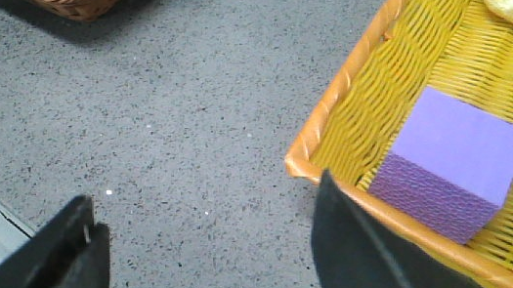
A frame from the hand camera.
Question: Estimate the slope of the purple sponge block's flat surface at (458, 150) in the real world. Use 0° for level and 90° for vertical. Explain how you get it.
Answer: Normal (right, down, forward): x=0.09, y=-0.56, z=-0.82
Up: x=0.03, y=-0.57, z=-0.82
Result: 4 degrees

